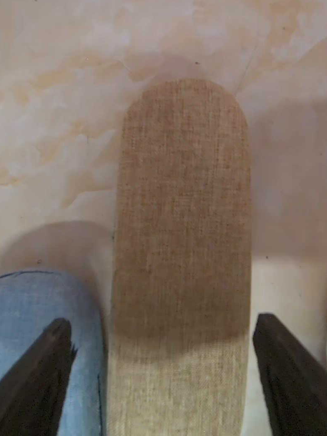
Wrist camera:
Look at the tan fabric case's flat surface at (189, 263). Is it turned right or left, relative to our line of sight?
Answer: right
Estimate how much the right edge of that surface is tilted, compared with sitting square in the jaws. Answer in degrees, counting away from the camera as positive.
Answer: 5
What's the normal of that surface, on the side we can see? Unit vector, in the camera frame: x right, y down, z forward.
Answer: x=0.10, y=0.03, z=-0.99
